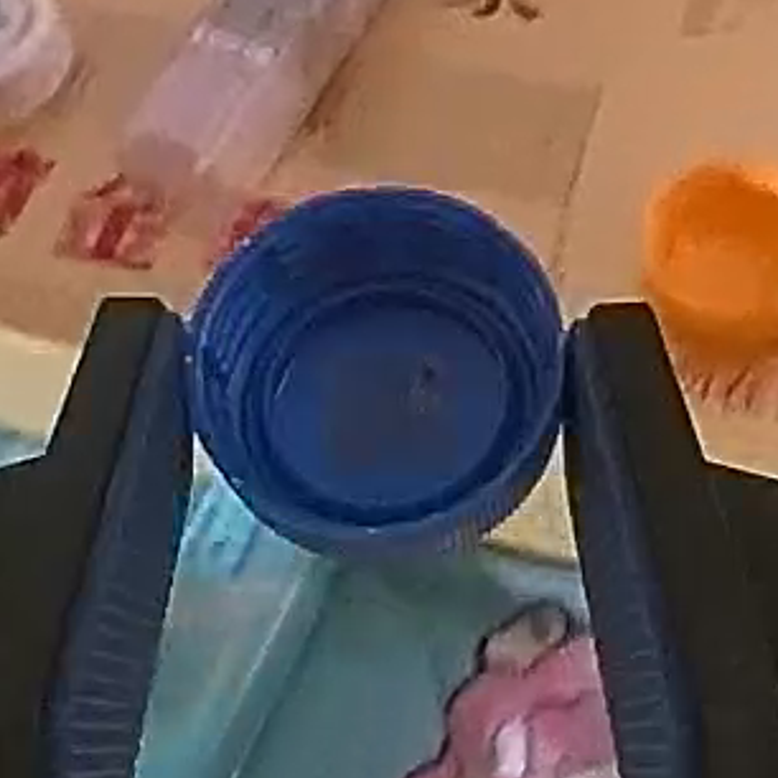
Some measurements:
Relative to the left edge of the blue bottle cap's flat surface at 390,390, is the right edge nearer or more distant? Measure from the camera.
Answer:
Nearer
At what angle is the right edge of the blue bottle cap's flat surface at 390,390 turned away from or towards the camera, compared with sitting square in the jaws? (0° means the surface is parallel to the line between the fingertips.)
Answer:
10° towards the camera
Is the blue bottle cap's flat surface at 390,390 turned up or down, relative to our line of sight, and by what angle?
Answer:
5° up
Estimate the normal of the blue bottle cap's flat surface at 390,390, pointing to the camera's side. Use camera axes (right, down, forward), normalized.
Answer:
[-0.17, -0.09, -0.98]
